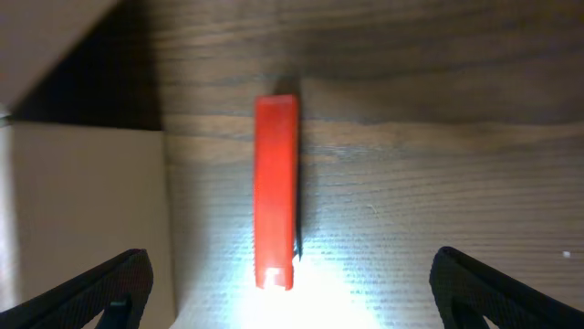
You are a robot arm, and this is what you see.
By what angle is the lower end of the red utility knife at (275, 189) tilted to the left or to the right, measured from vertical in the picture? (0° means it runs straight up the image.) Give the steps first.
Ends: lower (271, 289); upper (279, 94)
Result: 2° to the left
